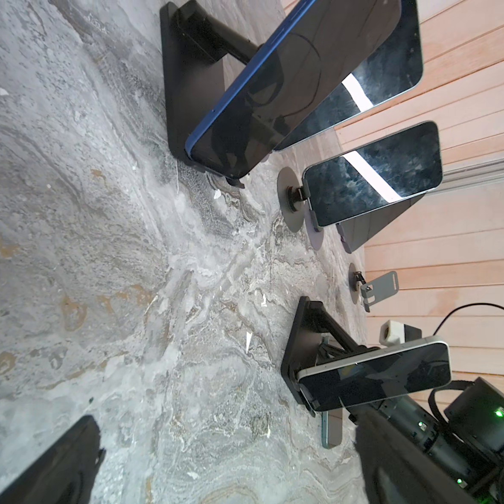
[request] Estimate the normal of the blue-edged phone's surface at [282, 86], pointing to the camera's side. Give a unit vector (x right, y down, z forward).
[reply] (0.44, 0.84, -0.32)
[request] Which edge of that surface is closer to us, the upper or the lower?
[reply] Upper
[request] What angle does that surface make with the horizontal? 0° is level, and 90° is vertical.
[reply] 64°
